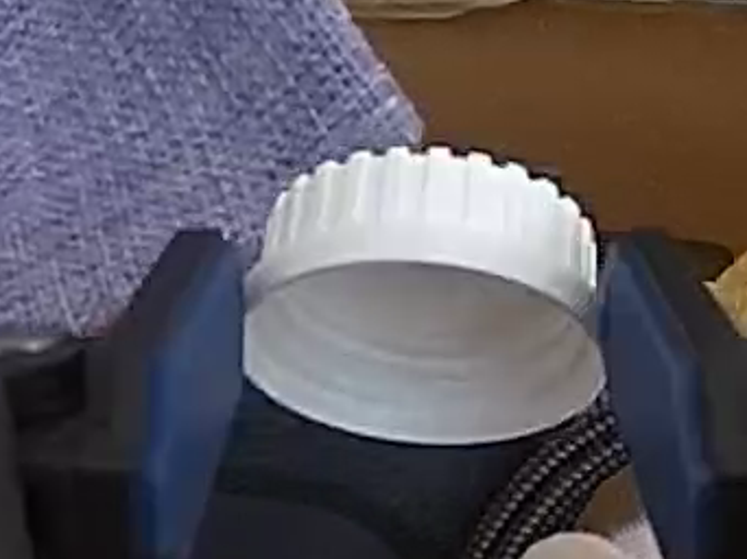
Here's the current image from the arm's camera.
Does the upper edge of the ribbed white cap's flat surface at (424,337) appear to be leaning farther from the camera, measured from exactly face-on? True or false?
False.
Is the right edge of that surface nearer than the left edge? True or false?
True.
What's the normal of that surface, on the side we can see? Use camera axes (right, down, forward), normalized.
[-0.19, 0.72, -0.67]
